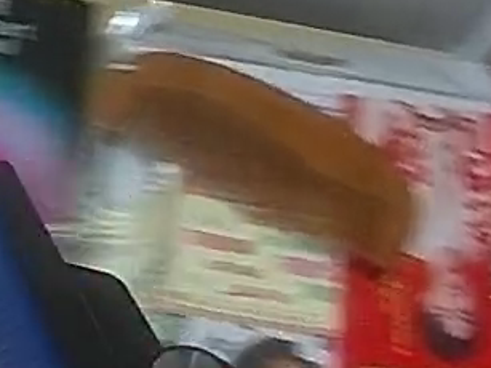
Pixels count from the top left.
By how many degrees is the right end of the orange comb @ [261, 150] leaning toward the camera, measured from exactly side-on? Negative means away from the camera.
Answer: -5
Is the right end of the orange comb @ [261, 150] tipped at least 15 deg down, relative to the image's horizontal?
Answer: yes
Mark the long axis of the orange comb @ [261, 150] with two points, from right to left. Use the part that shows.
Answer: [415, 232] and [105, 68]
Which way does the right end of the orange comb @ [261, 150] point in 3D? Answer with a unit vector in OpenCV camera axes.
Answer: x=0.88, y=0.47, z=0.09
